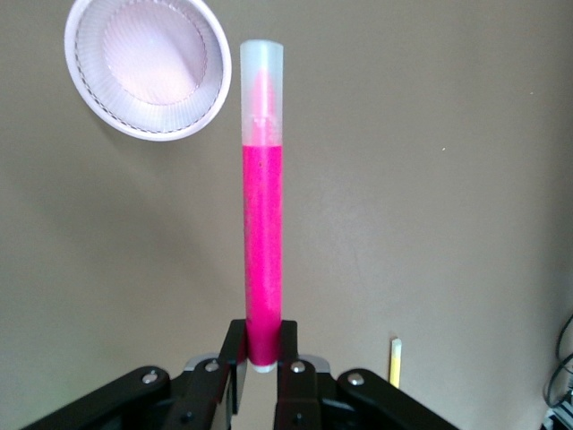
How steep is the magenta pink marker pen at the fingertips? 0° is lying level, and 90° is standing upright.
16 deg.
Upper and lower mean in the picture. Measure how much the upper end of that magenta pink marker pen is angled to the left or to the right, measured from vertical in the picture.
0 deg.
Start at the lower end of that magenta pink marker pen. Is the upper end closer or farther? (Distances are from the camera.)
Closer.
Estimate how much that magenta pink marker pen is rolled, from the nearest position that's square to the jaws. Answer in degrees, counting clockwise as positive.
1
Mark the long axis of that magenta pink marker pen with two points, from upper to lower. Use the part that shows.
(262, 40) and (262, 372)
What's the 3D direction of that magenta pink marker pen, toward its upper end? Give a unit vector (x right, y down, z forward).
x=0.01, y=-0.98, z=-0.19
